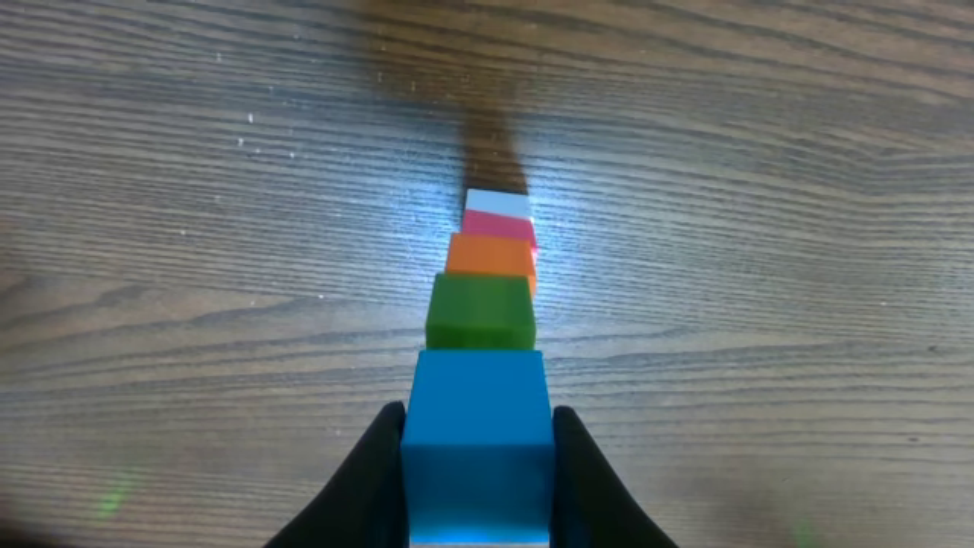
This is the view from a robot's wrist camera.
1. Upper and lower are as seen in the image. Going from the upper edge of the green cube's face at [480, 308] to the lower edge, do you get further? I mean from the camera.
Nope.
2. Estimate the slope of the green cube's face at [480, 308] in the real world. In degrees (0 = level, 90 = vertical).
81 degrees.
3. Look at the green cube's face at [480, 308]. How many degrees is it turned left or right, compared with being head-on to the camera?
4 degrees right.
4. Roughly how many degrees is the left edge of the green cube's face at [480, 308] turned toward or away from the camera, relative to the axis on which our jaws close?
2 degrees toward.
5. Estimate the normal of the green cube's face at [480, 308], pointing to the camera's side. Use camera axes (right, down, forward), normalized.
x=0.05, y=-0.81, z=-0.58
